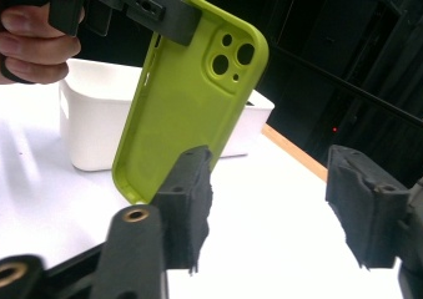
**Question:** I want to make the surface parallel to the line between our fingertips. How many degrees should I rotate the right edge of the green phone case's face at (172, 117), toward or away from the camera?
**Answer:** turn it 32 degrees away from the camera

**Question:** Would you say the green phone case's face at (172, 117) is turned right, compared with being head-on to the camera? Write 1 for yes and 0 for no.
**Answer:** 0

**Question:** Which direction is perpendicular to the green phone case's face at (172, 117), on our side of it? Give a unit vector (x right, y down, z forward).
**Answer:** [-0.62, 0.13, -0.77]

